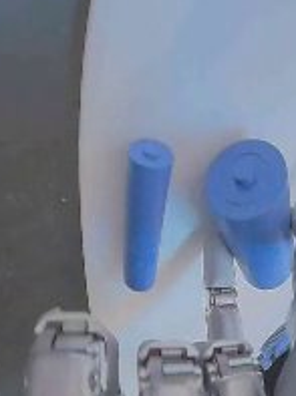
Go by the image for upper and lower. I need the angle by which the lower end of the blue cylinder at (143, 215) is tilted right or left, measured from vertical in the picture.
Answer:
6 deg left
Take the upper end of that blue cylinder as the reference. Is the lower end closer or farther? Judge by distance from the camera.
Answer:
farther
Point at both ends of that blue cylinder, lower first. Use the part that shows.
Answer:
(137, 290) and (153, 140)
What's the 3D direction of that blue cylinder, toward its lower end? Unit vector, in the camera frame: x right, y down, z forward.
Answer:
(-0.11, 0.80, 0.59)
